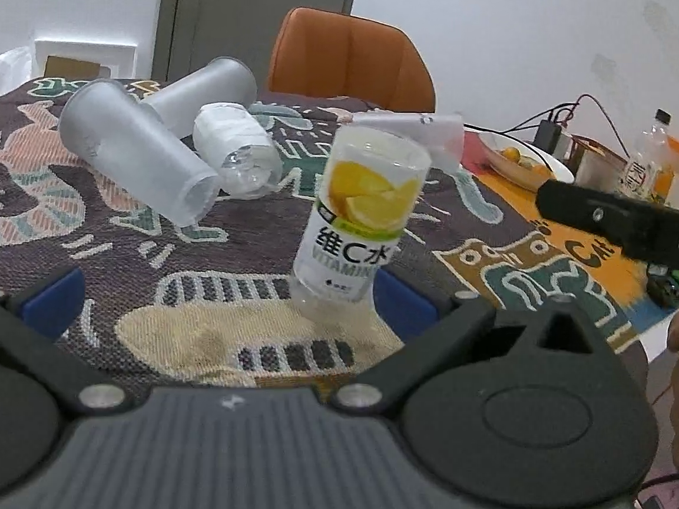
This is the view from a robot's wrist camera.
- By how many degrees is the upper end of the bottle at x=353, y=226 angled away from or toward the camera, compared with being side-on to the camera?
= Toward the camera by 28 degrees
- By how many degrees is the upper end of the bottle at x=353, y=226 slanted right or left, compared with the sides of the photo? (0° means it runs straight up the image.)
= Right by 24 degrees
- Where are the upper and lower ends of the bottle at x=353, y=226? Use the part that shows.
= x=392, y=132 and x=310, y=318
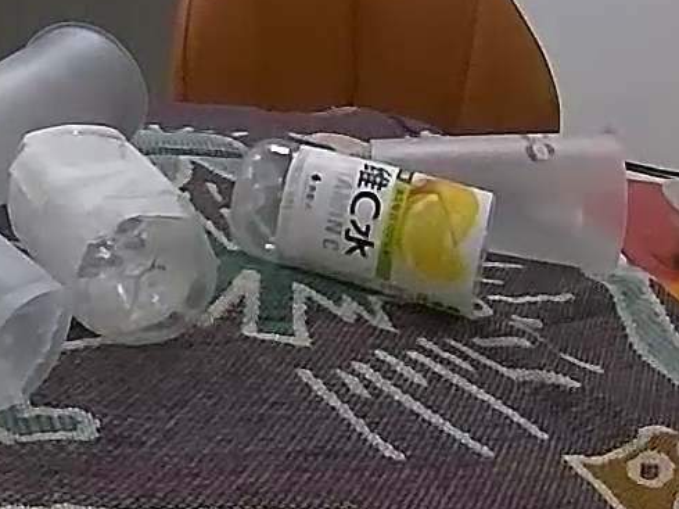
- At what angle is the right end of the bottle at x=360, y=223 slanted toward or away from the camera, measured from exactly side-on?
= Toward the camera by 8 degrees
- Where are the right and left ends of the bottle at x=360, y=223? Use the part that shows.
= x=484, y=260 and x=235, y=189
